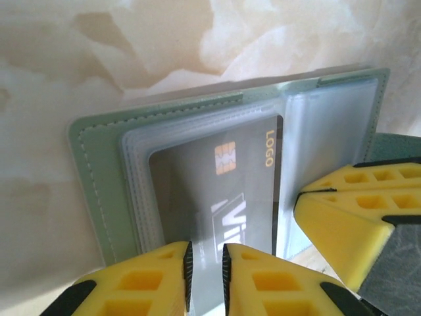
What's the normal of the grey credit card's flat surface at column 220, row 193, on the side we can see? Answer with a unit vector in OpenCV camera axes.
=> (0.53, 0.29, -0.79)
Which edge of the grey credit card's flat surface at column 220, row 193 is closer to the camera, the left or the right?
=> the left edge
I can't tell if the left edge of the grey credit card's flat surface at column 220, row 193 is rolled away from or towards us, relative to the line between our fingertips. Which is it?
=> towards us
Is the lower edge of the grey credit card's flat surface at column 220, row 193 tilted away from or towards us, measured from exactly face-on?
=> away from us
